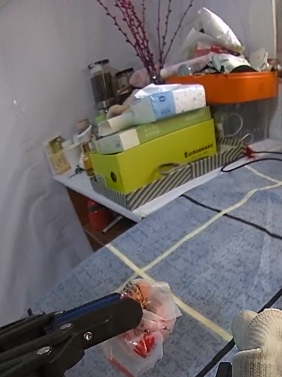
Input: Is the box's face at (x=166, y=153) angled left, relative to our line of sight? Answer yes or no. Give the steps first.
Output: Normal (right, down, forward): x=0.54, y=0.18, z=-0.82
Result: No.
